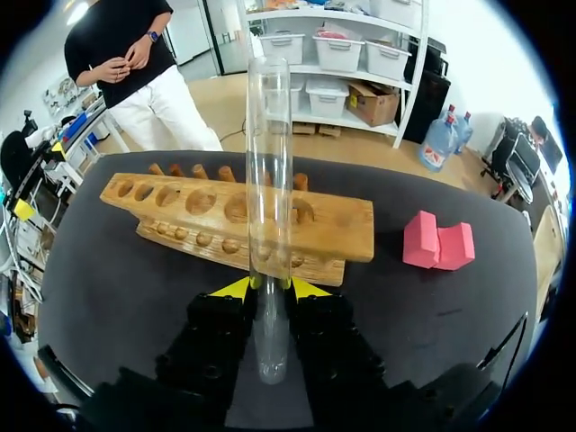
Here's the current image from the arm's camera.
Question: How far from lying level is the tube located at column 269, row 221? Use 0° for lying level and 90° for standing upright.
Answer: 32°

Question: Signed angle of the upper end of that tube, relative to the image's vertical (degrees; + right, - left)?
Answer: 0

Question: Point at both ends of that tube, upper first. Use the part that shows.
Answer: column 270, row 57 and column 272, row 383

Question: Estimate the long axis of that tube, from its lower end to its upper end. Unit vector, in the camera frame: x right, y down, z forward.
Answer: (0.00, -1.00, -0.05)

